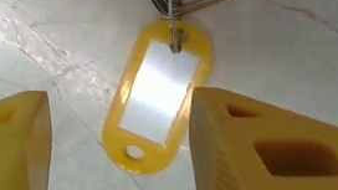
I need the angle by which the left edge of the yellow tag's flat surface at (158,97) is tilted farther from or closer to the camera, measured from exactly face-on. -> farther by 7 degrees
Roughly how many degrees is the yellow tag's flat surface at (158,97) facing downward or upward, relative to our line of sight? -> down by 27 degrees
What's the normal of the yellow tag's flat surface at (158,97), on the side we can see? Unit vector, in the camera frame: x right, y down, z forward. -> [-0.09, 0.44, -0.89]
